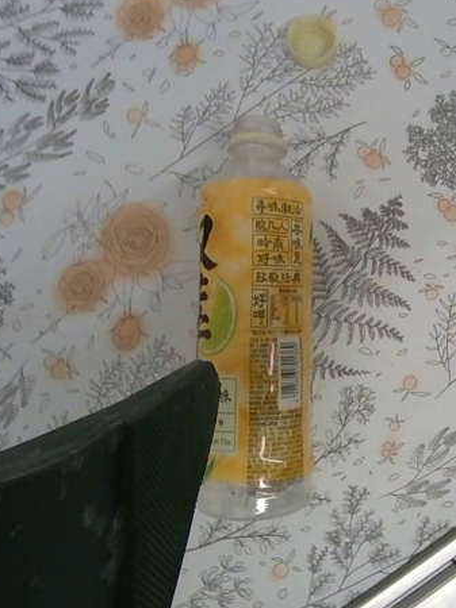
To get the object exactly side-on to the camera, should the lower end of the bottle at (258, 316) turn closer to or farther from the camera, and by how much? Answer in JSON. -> {"turn": "farther", "degrees": 4}
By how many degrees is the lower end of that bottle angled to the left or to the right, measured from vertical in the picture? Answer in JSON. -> {"direction": "right", "degrees": 2}
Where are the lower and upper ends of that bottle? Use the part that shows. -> (265, 518) and (252, 116)
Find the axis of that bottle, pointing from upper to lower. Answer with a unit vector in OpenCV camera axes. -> x=0.03, y=1.00, z=-0.09
